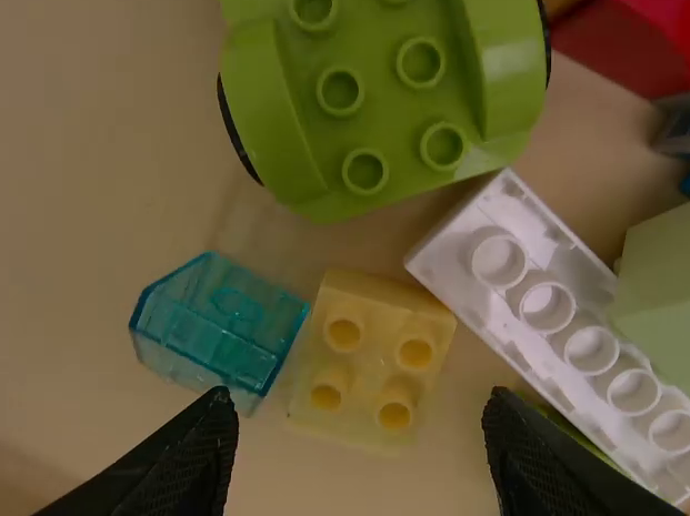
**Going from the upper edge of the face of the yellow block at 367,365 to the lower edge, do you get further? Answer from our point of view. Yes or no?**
yes

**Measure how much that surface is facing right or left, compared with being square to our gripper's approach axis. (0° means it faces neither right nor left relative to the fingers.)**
4 degrees left

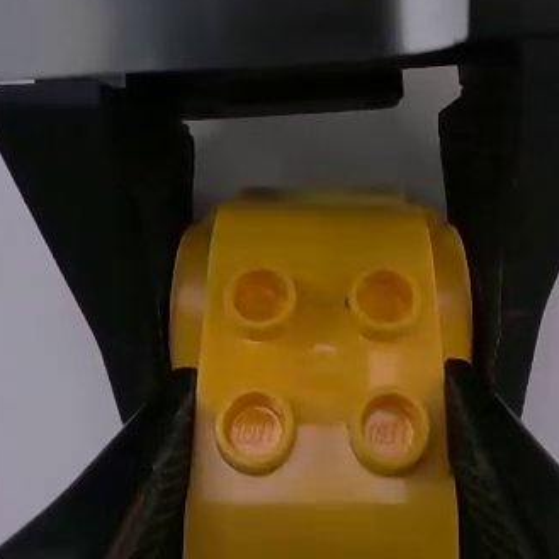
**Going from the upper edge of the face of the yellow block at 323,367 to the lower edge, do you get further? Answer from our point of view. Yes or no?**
no

